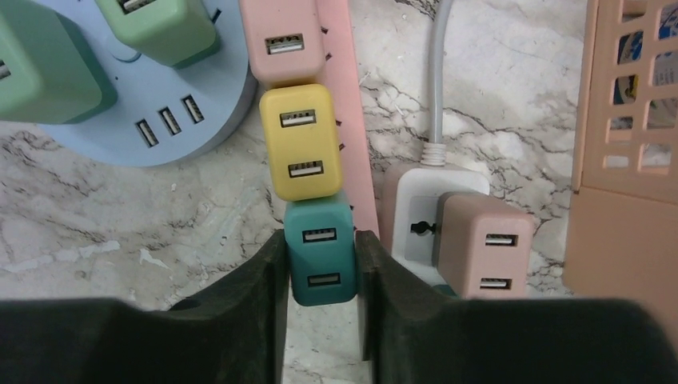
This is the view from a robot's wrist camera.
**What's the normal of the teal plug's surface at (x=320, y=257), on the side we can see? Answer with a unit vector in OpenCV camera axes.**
[0.06, 0.18, -0.98]

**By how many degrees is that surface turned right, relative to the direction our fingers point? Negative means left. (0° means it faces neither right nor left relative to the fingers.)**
4

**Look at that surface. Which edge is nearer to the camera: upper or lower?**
Upper

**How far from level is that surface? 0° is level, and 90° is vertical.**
2 degrees

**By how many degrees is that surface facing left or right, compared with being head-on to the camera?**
0 degrees

